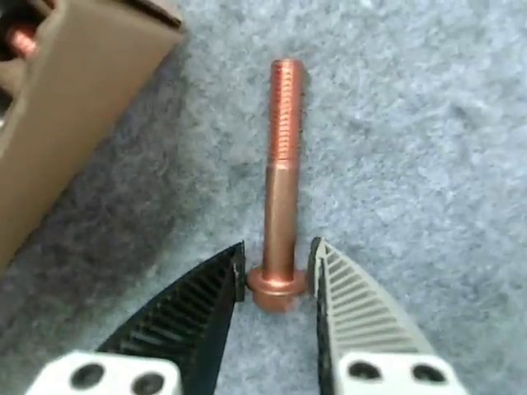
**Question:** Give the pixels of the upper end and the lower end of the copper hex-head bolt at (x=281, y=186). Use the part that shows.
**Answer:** (x=288, y=59) and (x=275, y=311)

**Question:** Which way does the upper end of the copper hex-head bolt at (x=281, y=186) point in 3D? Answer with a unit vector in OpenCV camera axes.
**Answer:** (0.04, -0.97, -0.23)

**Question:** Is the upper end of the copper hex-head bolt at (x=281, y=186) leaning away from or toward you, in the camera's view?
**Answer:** toward me

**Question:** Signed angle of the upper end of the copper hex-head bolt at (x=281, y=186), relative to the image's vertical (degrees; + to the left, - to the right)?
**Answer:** -3

